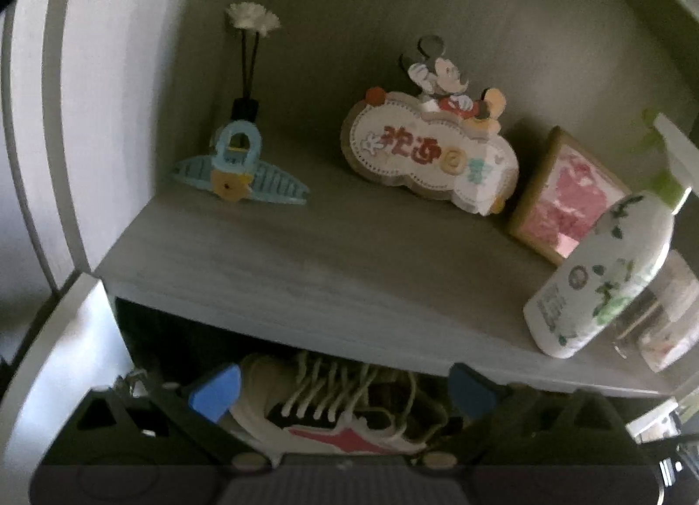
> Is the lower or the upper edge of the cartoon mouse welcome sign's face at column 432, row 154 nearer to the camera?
Upper
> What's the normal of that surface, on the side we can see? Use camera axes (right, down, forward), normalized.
[-0.02, 0.43, -0.90]
